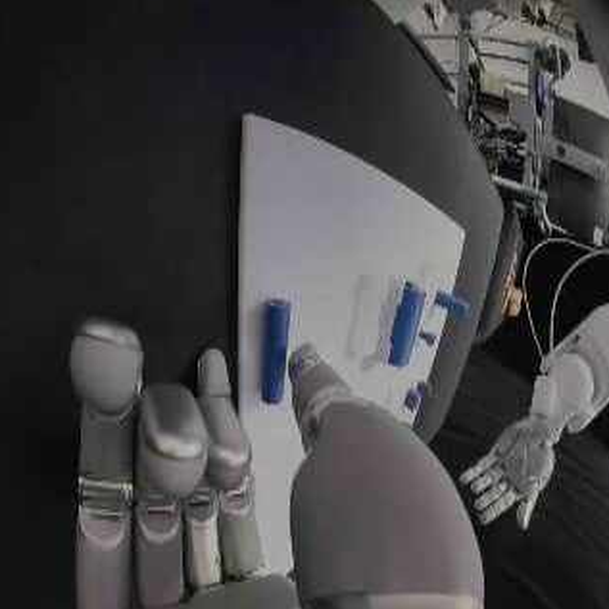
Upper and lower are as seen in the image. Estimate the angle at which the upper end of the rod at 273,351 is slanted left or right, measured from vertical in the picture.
right by 4 degrees
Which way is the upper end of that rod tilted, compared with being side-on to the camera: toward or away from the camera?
toward the camera
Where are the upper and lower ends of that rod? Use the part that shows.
277,298 and 269,404
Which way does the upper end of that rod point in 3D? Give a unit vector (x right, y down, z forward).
(0.14, -0.96, -0.25)
